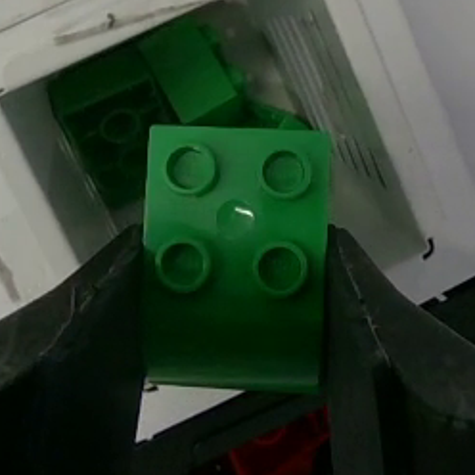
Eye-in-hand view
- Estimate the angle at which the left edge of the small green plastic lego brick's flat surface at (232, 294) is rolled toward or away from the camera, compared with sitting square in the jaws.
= 0°.
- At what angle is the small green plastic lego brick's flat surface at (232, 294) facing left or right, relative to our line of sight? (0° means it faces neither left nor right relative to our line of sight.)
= 2° left.
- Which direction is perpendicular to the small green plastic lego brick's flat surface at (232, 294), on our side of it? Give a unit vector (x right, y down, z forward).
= (-0.04, 0.02, -1.00)
